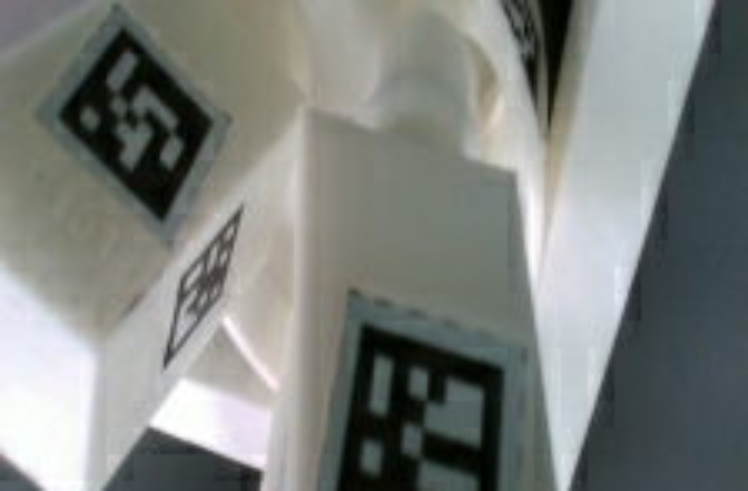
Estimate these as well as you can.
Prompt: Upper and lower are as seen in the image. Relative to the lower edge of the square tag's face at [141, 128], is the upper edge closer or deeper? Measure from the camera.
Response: deeper

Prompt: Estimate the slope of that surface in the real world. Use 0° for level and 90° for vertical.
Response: 88 deg

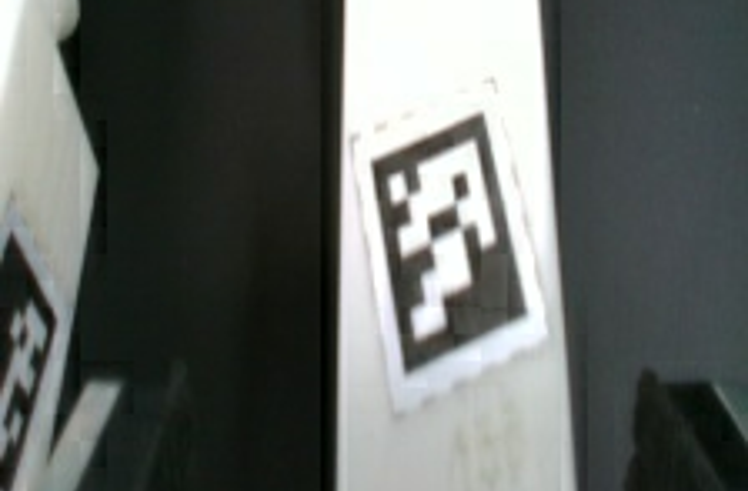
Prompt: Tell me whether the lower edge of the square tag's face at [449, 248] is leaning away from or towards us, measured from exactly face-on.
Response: towards us

